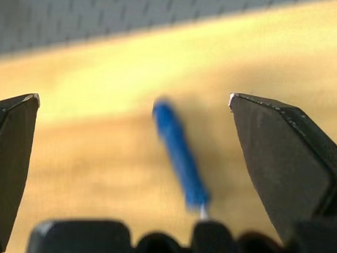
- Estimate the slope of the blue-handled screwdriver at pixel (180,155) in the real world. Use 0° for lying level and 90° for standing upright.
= 4 deg
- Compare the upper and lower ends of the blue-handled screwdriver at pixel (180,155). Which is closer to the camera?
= lower
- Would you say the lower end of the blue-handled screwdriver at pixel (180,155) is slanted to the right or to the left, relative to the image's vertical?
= right
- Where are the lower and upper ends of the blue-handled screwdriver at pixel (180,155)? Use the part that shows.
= (205,219) and (158,99)
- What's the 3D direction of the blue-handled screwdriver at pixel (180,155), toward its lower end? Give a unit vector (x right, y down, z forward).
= [0.33, 0.87, -0.36]
